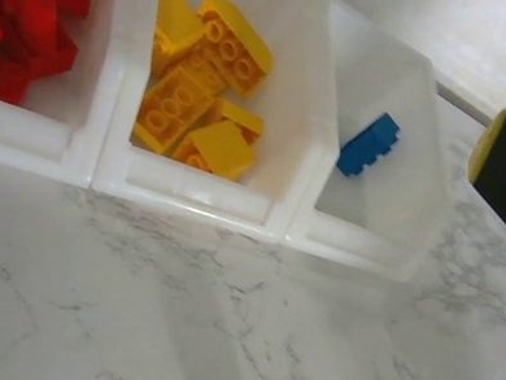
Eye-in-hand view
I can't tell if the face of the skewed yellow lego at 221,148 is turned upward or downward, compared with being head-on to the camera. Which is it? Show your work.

Normal (right, down, forward): x=0.54, y=-0.42, z=-0.73
Result: Up

